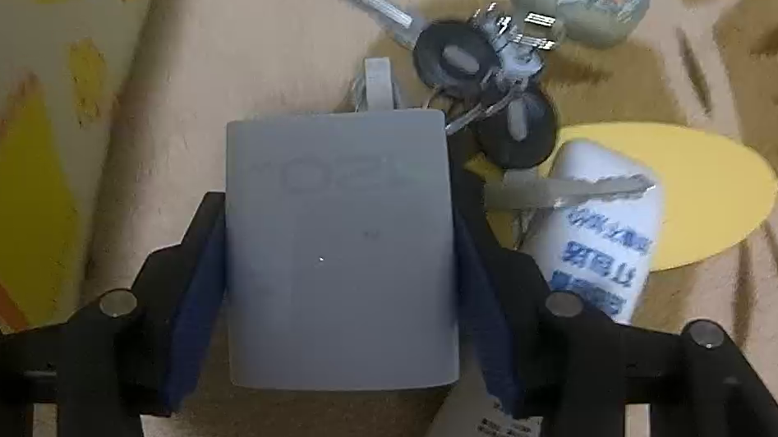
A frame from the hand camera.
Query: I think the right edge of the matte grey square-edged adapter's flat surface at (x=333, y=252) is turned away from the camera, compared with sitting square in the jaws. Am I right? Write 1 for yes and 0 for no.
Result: 0
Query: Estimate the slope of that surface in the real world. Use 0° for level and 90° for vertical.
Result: 15 degrees
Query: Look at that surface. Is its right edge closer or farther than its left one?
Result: closer
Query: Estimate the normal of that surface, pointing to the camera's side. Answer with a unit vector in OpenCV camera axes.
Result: [-0.10, -0.03, -0.99]
